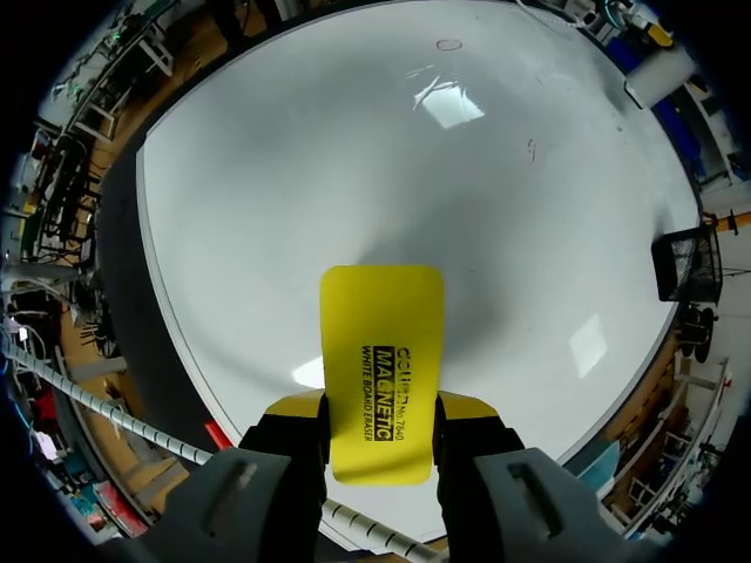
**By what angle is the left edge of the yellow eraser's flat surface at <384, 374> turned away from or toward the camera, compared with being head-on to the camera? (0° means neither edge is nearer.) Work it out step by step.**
Normal (right, down, forward): (-0.03, -0.04, -1.00)
Result: 0 deg

